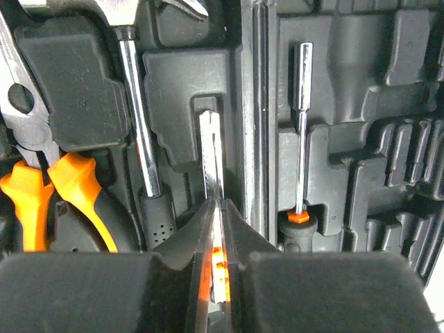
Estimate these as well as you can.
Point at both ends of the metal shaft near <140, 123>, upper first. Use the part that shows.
<126, 40> and <154, 196>
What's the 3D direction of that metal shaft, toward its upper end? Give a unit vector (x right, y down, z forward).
[-0.07, -0.93, -0.36]
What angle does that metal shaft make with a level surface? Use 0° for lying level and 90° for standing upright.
1 degree
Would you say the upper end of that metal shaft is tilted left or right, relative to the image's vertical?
Left
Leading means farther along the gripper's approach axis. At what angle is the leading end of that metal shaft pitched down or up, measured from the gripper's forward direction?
Up by 62 degrees
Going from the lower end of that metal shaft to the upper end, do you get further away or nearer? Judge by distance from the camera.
Nearer
